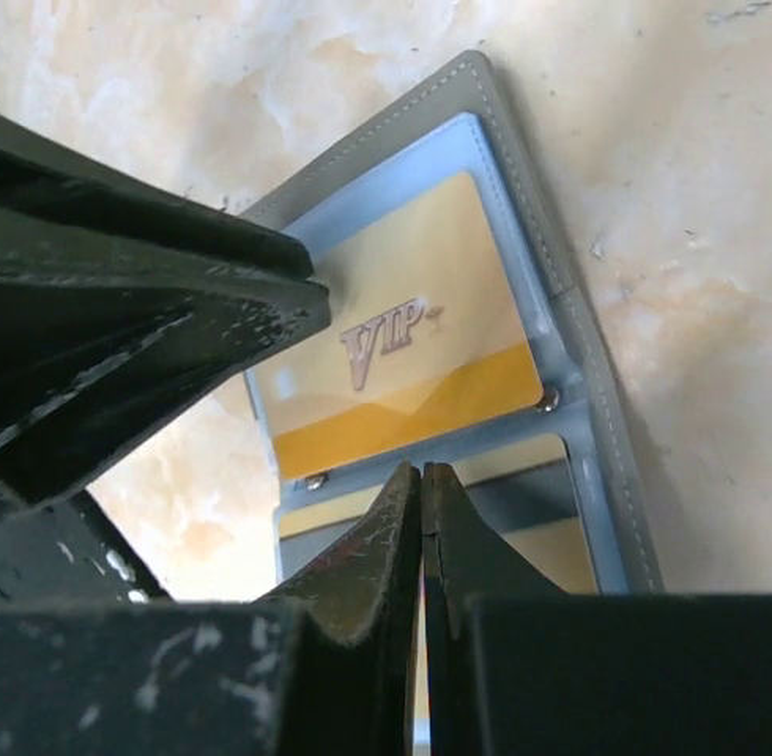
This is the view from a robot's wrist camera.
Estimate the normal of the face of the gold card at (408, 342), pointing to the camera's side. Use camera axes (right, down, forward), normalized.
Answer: [-0.59, 0.02, -0.81]
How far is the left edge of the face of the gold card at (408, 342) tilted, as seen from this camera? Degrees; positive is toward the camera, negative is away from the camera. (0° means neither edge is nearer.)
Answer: -34
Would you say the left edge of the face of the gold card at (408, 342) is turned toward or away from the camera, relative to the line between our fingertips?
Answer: Away
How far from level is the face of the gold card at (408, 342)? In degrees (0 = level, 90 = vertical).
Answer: 4 degrees
